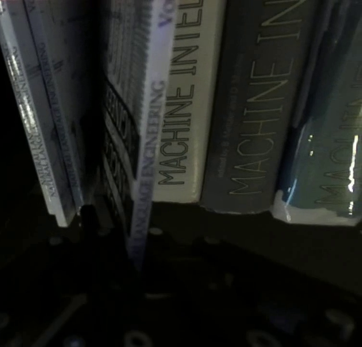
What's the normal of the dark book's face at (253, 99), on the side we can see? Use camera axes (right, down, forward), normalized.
[0.15, 0.48, -0.86]
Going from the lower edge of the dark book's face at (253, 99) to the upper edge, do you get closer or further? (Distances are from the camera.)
closer
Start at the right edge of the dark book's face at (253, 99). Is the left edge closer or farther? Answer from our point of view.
closer
